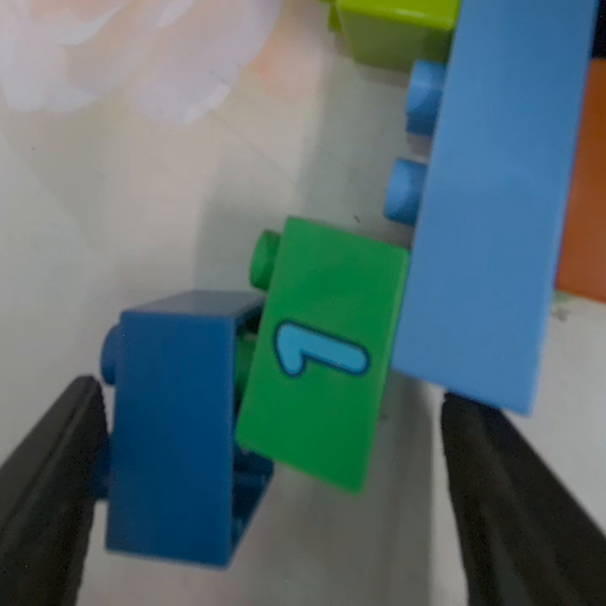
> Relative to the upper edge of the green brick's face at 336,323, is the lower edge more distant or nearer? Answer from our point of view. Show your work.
Normal (right, down, forward): [-0.19, 0.13, -0.97]
Result: more distant
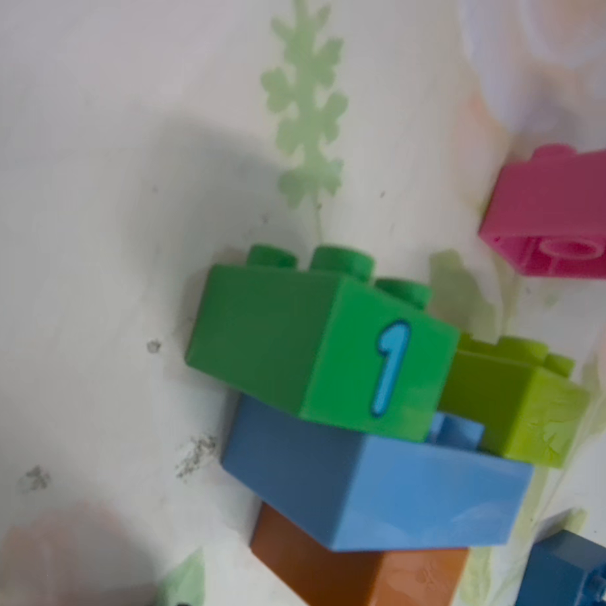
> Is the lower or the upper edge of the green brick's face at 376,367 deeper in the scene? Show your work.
Normal (right, down, forward): [0.65, 0.11, -0.75]
Result: the lower edge
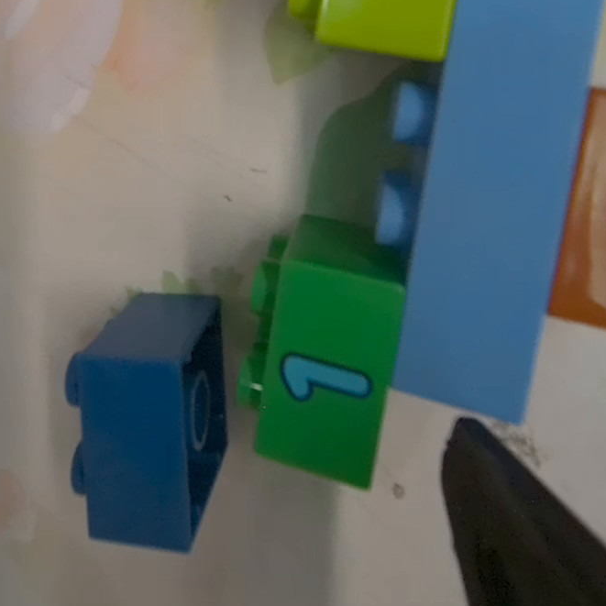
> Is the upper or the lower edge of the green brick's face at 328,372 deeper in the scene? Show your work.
Normal (right, down, forward): [-0.19, 0.35, -0.92]
Result: the lower edge
